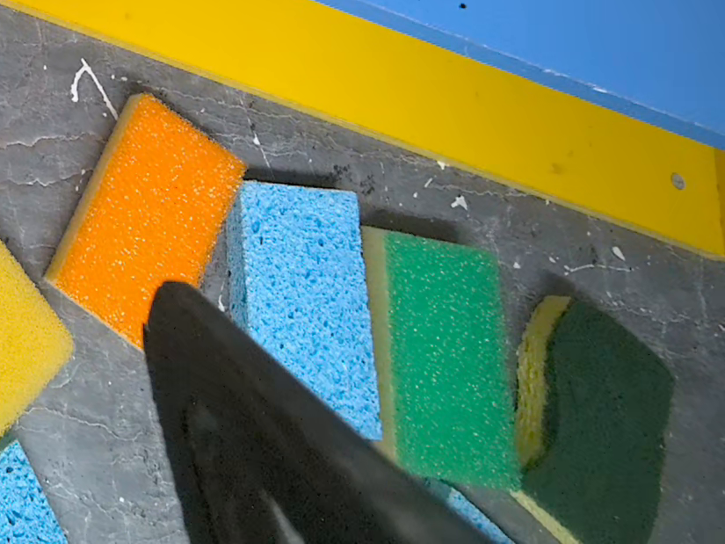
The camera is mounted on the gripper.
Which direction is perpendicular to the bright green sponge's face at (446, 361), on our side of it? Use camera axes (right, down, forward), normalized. x=0.69, y=0.07, z=-0.72
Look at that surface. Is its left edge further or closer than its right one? Closer
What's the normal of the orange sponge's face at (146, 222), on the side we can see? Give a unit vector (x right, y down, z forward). x=0.69, y=0.06, z=-0.72
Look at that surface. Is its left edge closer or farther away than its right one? Closer
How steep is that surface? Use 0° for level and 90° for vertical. 1 degree
